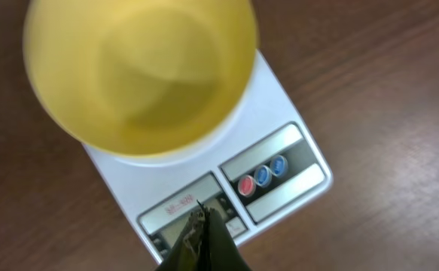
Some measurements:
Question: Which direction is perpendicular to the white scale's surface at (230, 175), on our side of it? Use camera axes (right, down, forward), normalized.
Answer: (0.09, 0.05, -0.99)

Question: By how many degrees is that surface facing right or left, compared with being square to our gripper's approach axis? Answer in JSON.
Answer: {"direction": "right", "degrees": 3}

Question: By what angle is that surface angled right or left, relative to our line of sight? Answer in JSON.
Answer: {"direction": "right", "degrees": 8}

